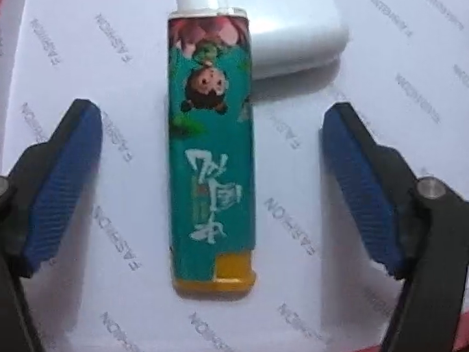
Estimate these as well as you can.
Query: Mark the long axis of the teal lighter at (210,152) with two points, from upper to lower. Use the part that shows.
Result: (206,10) and (215,293)
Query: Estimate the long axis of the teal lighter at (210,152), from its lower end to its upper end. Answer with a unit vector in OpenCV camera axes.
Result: (-0.04, -0.98, -0.18)
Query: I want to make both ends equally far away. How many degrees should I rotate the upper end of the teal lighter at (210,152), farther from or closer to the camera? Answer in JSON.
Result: {"turn": "farther", "degrees": 8}
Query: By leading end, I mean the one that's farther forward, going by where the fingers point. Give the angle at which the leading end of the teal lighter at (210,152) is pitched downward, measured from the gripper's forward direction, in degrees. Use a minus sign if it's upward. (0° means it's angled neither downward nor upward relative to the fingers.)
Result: -60
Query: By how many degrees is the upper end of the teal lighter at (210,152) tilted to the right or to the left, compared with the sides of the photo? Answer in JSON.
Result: {"direction": "left", "degrees": 2}
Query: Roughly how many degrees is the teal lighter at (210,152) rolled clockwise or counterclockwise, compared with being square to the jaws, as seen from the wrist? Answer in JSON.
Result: {"direction": "CCW", "degrees": 2}
